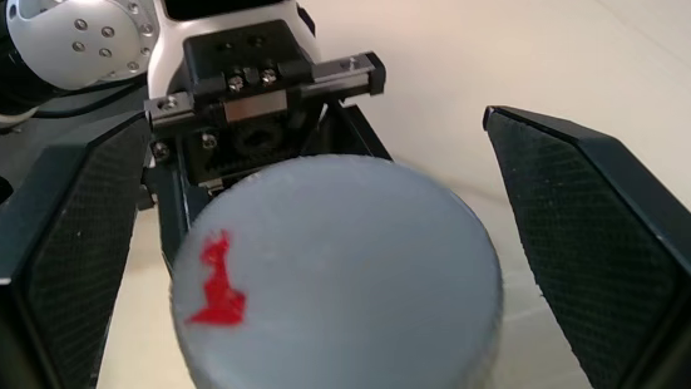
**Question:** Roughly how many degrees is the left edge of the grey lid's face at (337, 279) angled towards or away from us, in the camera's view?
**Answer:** Away by 2 degrees.

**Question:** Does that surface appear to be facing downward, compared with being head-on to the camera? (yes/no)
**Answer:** No.

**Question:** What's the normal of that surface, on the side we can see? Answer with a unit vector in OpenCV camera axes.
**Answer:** (-0.03, -0.61, -0.79)

